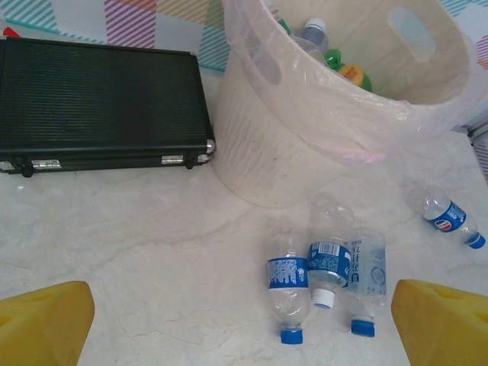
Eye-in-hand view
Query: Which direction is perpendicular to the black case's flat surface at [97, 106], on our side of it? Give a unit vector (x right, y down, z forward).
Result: [0.30, -0.42, -0.85]
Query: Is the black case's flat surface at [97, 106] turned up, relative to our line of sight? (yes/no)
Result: yes
